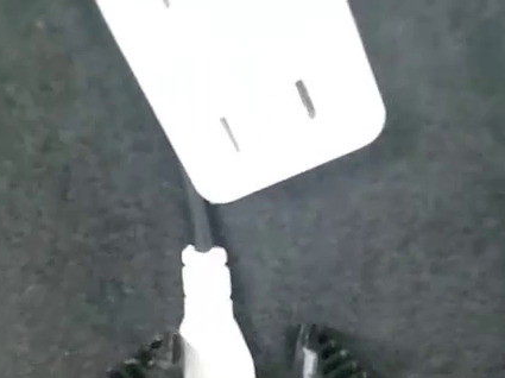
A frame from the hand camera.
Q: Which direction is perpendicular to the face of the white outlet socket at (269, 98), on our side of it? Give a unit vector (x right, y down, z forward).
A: [-0.15, 0.44, -0.89]
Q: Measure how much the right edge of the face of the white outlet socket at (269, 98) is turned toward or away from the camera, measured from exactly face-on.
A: 7 degrees toward the camera
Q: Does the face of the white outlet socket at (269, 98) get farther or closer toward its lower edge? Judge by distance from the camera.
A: farther
